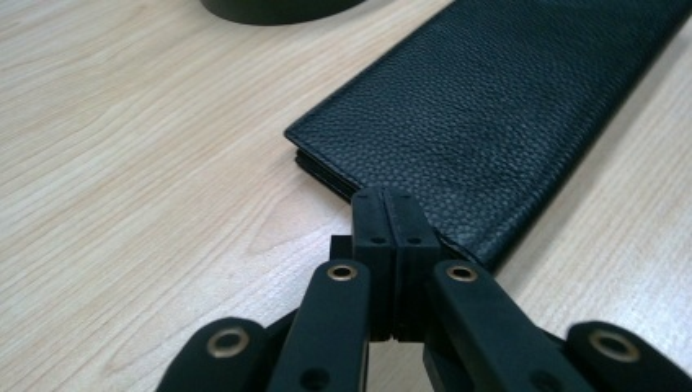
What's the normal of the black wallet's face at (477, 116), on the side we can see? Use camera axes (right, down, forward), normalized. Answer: x=-0.11, y=-0.54, z=-0.83
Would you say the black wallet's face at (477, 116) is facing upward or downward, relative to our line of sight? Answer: Up.
